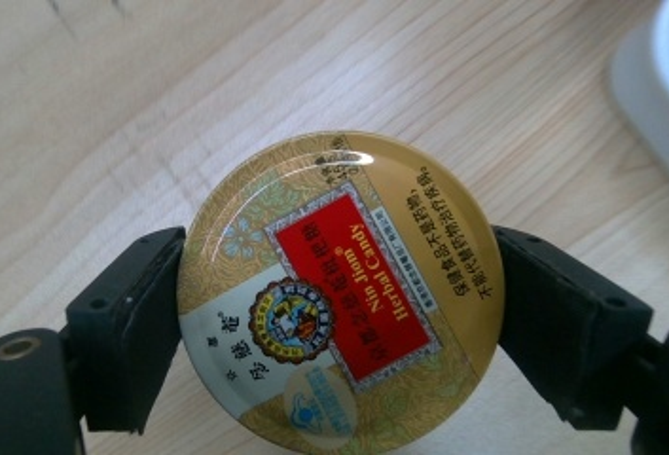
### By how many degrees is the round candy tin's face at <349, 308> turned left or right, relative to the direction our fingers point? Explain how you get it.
Normal (right, down, forward): x=0.07, y=0.03, z=-1.00
Fingers: x=-0.10, y=-0.30, z=0.95
Result: 2° left

